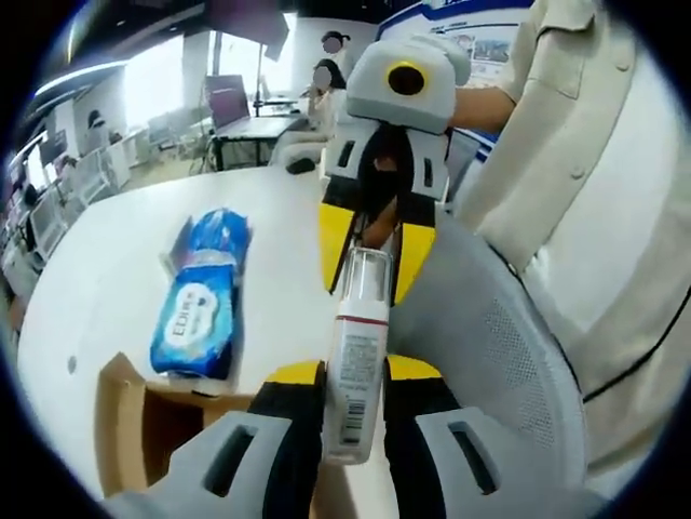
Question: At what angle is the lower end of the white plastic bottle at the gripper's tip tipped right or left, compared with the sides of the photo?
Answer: 7 deg left

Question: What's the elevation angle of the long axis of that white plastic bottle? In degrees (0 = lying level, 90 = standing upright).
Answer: 17 deg

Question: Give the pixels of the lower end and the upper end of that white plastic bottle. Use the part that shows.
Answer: (343, 464) and (369, 247)

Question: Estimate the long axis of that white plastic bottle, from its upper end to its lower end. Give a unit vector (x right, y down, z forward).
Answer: [-0.14, 0.87, -0.48]

